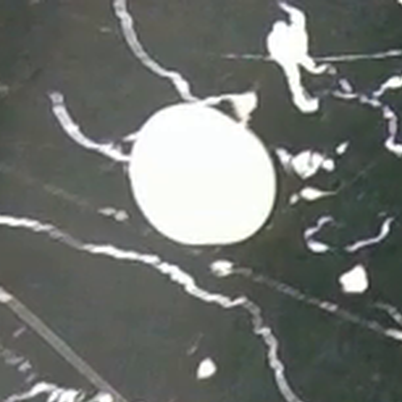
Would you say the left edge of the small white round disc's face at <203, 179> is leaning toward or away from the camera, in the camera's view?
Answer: Away.
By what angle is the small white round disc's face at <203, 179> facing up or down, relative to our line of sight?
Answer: Up by 4 degrees.
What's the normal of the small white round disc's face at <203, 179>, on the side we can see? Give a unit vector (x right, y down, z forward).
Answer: (-0.44, -0.05, -0.90)
